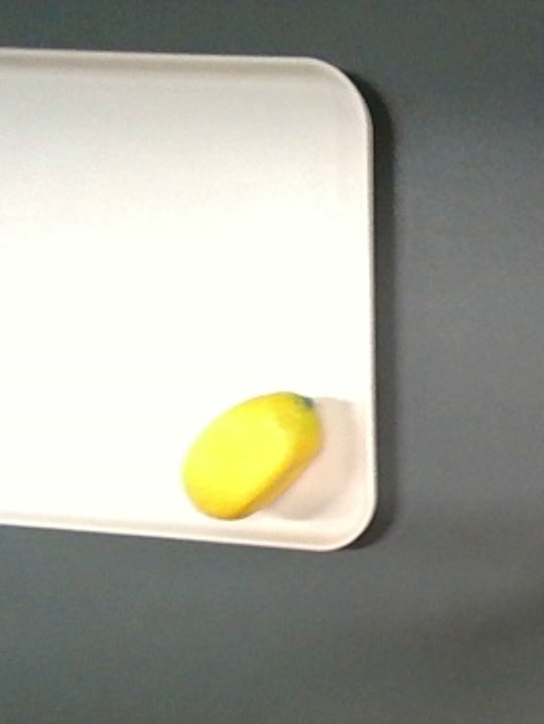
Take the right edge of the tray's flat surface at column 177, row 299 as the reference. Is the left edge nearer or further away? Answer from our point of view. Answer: further away
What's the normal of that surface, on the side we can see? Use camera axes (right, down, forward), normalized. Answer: x=-0.52, y=0.04, z=-0.85
